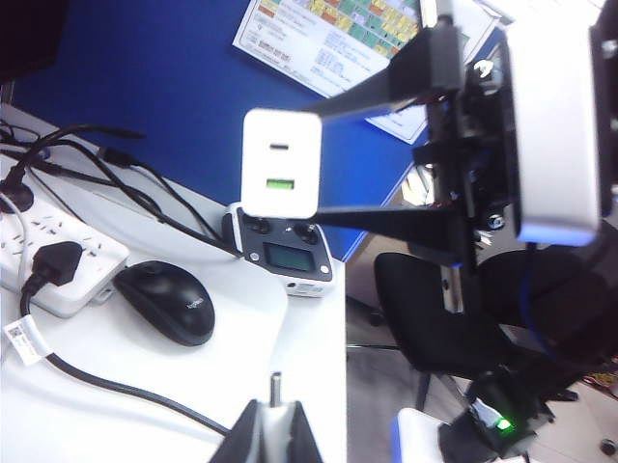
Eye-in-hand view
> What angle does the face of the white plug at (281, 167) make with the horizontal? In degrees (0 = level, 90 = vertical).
60 deg
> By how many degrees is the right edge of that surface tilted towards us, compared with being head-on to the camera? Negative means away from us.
-3
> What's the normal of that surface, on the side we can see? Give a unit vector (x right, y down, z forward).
[0.11, 0.05, -0.99]
